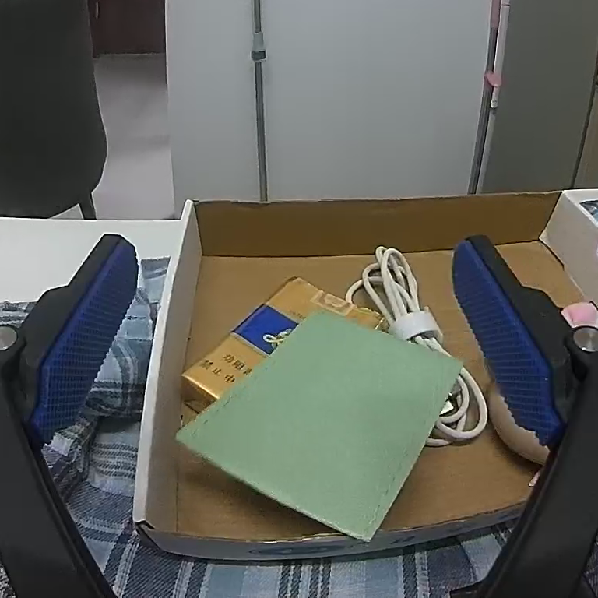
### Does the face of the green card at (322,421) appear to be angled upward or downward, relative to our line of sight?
Up

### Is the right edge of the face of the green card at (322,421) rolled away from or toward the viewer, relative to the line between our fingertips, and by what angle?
Toward by 3 degrees

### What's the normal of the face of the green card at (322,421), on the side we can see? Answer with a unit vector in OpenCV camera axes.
[-0.05, -0.78, -0.62]

